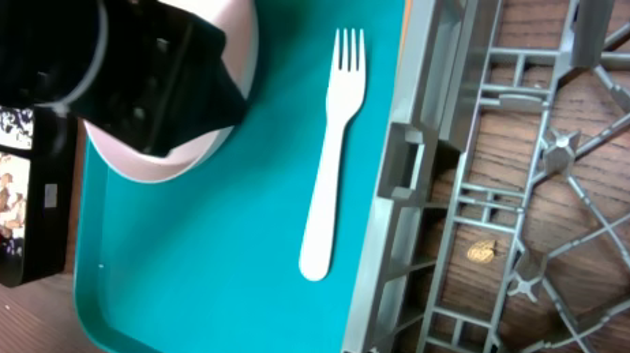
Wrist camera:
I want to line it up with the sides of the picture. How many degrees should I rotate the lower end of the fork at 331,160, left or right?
turn it 11 degrees right
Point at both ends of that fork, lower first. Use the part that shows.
308,279 and 356,29
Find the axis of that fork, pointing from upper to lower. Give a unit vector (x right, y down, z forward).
x=-0.19, y=0.98, z=0.02
